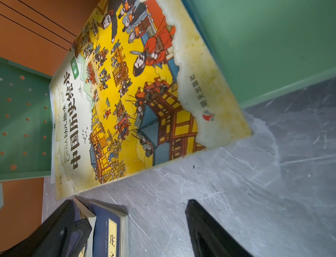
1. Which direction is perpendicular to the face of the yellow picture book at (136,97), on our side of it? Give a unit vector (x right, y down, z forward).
[-0.48, -0.06, -0.88]
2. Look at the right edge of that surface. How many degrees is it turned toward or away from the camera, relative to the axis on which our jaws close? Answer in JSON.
{"direction": "toward", "degrees": 43}
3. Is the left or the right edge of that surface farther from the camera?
the left edge
